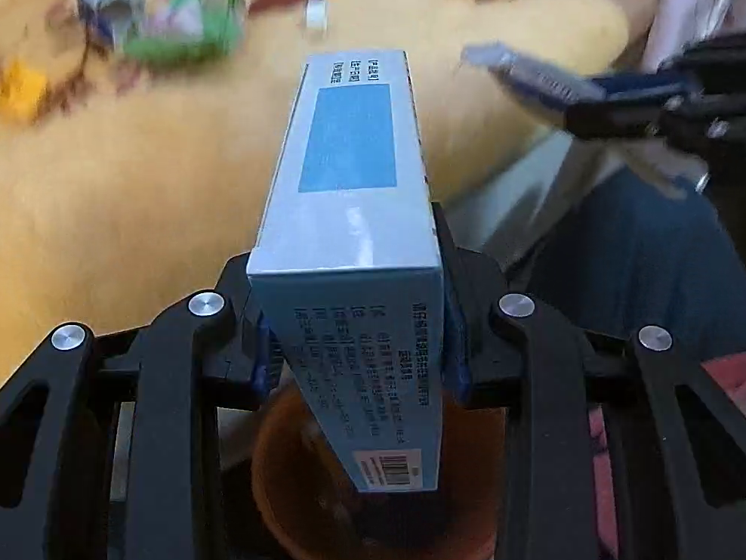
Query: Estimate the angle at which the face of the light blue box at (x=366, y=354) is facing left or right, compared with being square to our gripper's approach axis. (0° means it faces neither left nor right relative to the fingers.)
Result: 3° left.
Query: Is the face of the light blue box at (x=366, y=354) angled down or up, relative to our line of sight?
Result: Down.
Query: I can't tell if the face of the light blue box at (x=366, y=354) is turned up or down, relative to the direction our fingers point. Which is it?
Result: Down.
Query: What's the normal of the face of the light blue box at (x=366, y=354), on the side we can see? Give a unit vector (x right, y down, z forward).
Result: x=-0.04, y=0.75, z=-0.66
